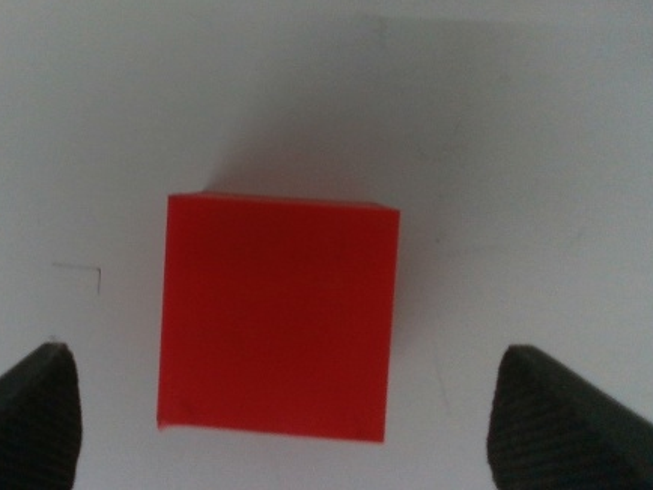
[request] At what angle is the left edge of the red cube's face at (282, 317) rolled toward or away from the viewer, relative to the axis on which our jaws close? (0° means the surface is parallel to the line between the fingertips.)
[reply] 3 degrees away from the viewer
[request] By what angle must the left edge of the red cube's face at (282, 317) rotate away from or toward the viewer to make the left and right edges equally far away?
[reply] 0 degrees
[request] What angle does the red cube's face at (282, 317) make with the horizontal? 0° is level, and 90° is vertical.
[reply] 1 degree
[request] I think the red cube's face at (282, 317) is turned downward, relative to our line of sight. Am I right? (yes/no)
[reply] yes
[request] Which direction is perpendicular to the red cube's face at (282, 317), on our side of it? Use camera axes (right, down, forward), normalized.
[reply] (0.06, 0.13, -0.99)
